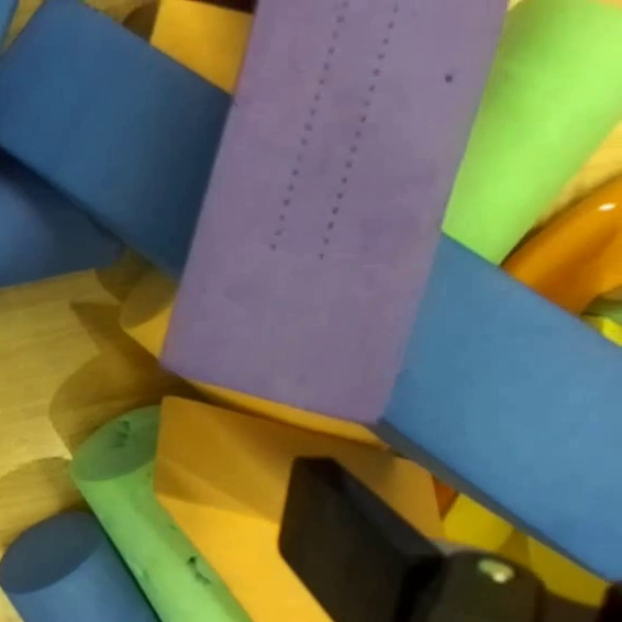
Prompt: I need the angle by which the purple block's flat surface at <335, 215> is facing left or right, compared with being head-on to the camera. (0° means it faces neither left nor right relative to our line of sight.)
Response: right by 10 degrees

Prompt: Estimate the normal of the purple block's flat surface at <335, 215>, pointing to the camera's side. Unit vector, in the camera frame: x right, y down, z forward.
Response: (0.15, -0.06, -0.99)

